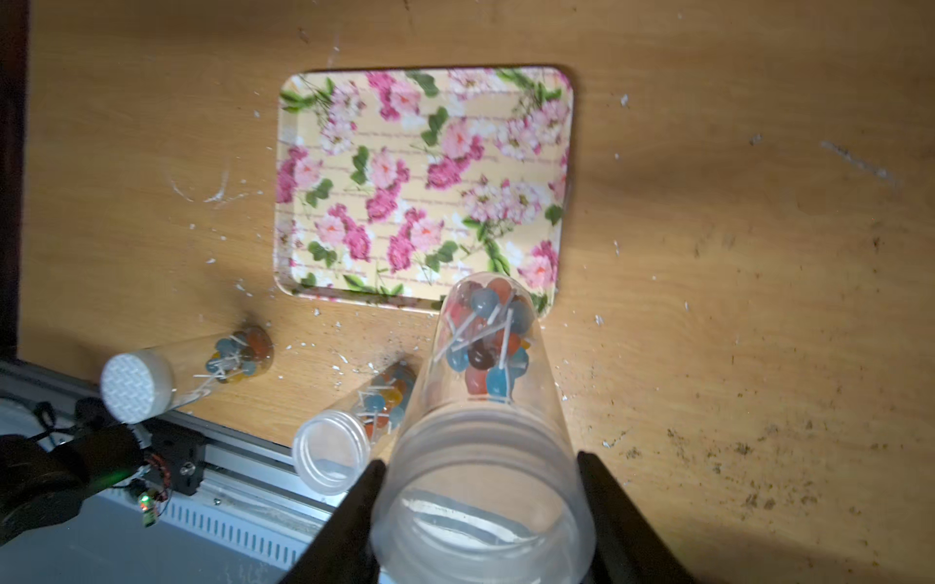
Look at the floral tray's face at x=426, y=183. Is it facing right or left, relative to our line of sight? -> left
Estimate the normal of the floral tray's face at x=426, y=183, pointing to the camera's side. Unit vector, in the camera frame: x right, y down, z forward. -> (-0.22, 0.08, -0.97)
